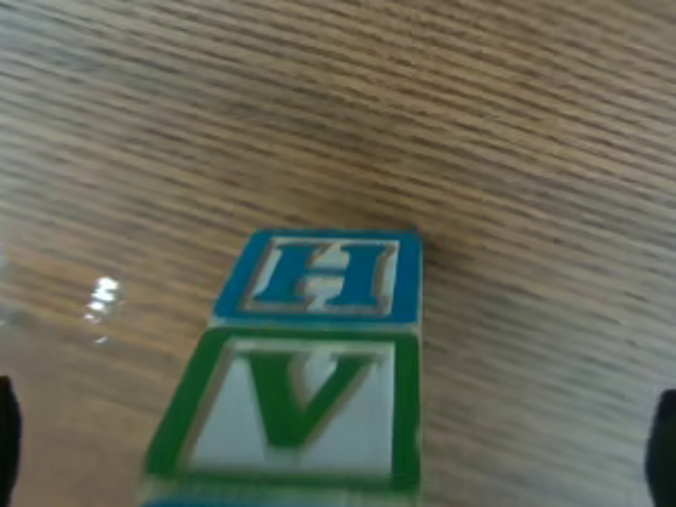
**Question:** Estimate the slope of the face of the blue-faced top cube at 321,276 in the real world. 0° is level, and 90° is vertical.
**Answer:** 90°

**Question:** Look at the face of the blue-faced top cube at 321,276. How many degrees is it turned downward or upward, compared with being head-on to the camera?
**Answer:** Upward by 61°

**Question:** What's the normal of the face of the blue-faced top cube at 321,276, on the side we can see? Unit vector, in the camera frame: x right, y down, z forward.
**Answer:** [-0.04, -0.89, -0.46]

